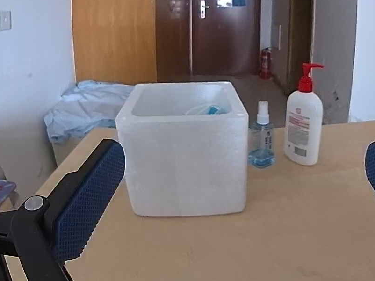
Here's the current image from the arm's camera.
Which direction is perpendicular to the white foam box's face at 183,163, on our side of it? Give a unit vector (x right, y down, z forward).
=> x=0.00, y=0.45, z=-0.89
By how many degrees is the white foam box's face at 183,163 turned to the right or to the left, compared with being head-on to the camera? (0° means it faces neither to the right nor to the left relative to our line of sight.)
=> Left by 1 deg
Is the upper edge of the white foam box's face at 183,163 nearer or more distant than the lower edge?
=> Nearer
